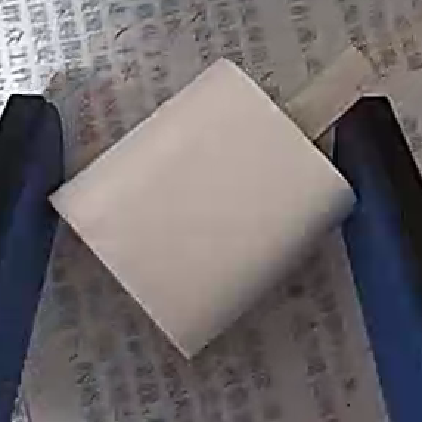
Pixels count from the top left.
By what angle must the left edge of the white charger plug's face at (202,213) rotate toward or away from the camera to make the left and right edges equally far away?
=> Turn it 3 deg away from the camera
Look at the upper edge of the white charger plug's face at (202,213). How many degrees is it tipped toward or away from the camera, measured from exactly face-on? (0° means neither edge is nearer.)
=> 7 deg away
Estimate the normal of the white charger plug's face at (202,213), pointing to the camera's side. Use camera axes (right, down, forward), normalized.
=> x=0.06, y=-0.12, z=-0.99
